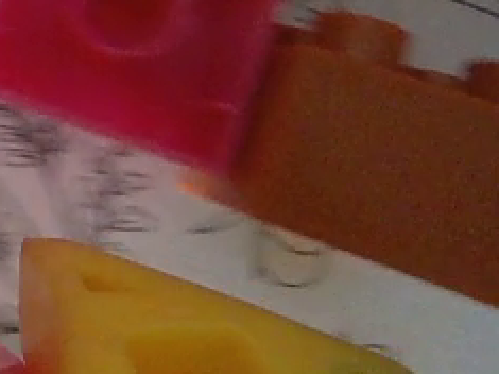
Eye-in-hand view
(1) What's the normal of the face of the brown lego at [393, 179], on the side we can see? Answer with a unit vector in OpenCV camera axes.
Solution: (0.30, 0.10, -0.95)
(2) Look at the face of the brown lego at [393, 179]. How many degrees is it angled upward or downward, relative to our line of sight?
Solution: down by 5°
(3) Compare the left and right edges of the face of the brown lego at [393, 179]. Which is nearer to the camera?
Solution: left
